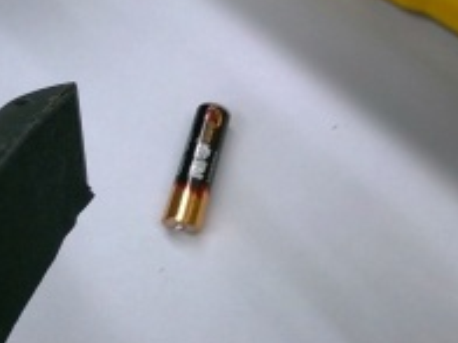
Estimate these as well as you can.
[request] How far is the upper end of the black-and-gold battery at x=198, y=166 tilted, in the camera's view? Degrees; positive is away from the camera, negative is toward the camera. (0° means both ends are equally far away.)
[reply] 20
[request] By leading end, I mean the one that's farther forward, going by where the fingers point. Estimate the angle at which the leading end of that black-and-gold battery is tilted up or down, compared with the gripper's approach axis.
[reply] 40 degrees up
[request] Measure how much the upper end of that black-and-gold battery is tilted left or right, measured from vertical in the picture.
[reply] 15 degrees right
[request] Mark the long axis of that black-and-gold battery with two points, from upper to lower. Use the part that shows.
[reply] x=214, y=104 and x=181, y=231
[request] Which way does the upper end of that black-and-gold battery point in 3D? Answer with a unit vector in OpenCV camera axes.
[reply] (0.21, -0.92, 0.34)
